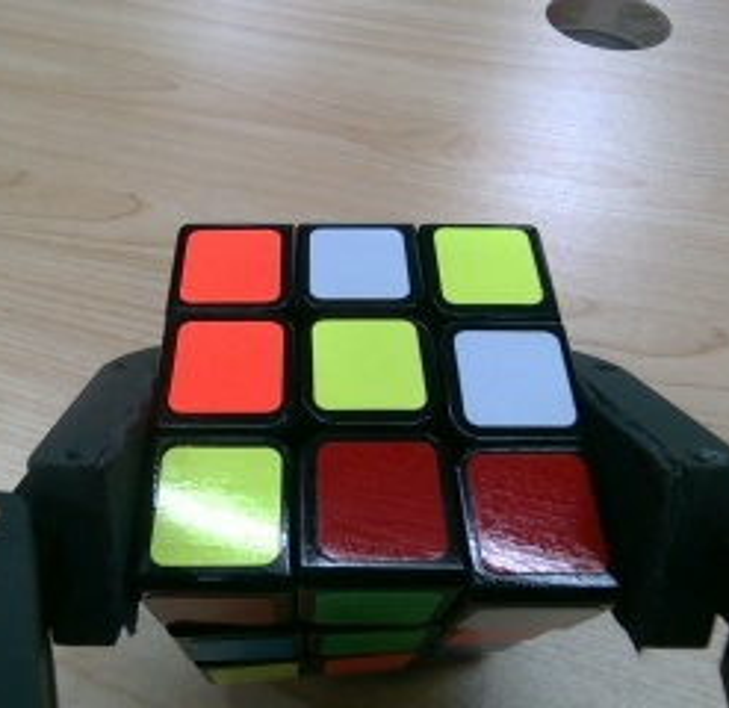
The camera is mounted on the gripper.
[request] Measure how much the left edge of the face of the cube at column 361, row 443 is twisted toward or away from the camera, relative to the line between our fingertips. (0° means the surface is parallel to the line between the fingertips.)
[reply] 0°
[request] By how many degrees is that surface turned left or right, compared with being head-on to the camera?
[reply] right by 6°
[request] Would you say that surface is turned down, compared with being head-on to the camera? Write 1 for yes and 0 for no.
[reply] 0
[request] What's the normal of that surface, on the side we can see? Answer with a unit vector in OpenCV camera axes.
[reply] x=0.09, y=-0.57, z=-0.81
